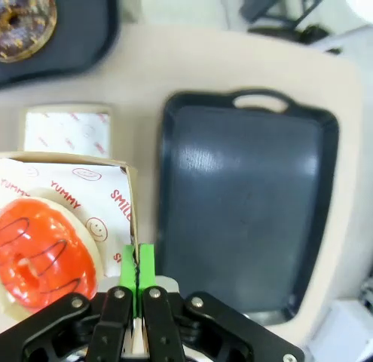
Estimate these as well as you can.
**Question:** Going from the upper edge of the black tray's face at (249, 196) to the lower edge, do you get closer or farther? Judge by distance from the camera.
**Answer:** Farther

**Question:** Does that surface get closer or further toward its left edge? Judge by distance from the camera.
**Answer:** Closer

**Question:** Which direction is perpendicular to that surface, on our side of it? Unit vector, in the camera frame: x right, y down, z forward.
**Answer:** (0.14, 0.20, -0.97)

